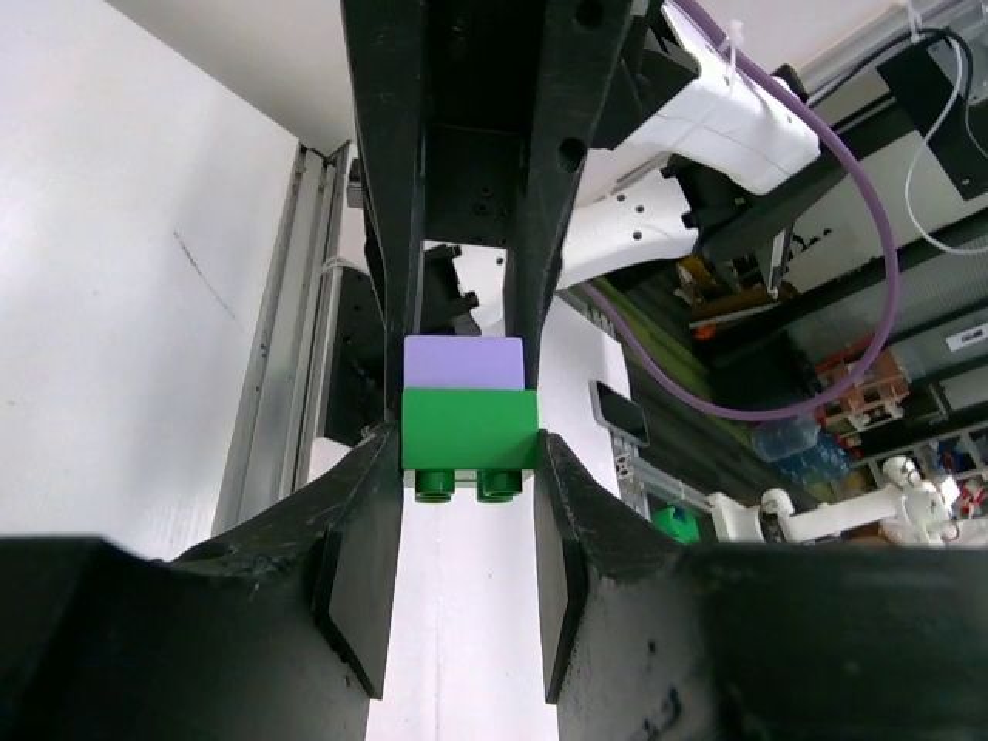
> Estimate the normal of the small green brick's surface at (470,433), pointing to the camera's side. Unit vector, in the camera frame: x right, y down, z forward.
(0.17, -0.34, -0.93)
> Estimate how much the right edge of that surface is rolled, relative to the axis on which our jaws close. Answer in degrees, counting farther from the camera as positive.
10
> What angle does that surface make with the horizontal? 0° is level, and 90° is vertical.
40 deg
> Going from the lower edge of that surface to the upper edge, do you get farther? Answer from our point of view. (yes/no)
Yes
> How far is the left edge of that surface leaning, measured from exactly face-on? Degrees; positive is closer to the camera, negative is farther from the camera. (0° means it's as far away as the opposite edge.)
8
